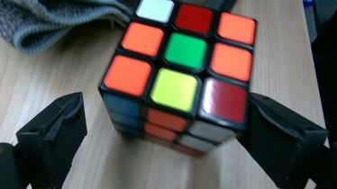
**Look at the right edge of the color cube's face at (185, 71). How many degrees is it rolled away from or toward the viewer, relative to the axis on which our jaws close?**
Toward the viewer by 1 deg

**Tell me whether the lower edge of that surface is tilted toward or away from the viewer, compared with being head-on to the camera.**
Toward the viewer

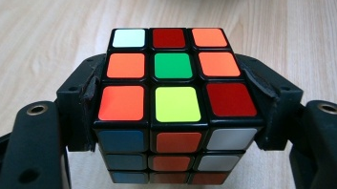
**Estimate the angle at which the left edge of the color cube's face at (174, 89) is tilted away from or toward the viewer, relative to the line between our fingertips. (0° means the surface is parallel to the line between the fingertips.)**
0 deg

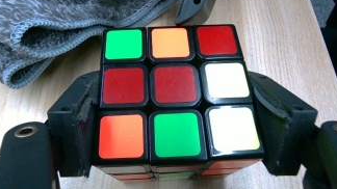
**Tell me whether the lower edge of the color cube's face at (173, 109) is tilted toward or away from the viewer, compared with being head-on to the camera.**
Toward the viewer

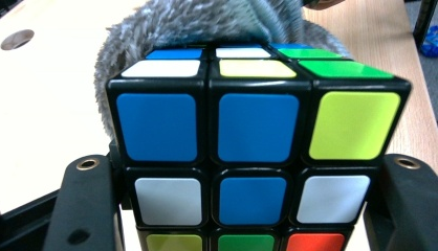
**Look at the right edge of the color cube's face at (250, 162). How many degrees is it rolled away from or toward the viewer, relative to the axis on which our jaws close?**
Toward the viewer by 3 deg

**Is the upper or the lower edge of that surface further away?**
The lower edge

